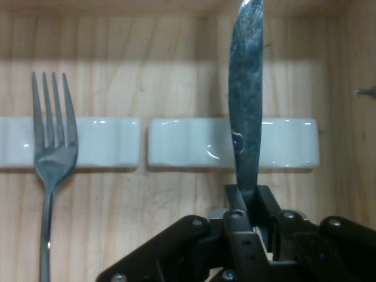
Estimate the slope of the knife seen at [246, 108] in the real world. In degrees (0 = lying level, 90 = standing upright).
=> 18°
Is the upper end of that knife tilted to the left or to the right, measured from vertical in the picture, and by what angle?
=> 1° to the left
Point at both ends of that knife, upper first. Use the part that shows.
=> [245, 0] and [247, 209]
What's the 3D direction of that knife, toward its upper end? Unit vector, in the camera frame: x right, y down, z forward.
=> (-0.04, -0.99, -0.15)
